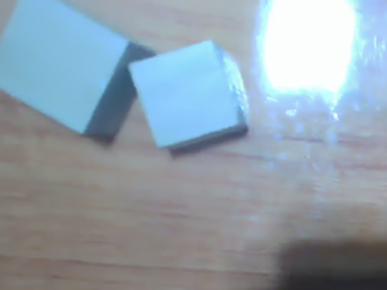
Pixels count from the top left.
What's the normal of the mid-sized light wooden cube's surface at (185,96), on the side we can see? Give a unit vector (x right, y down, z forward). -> x=-0.19, y=0.01, z=-0.98
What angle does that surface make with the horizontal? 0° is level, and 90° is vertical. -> 0°.
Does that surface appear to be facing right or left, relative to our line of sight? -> Left.
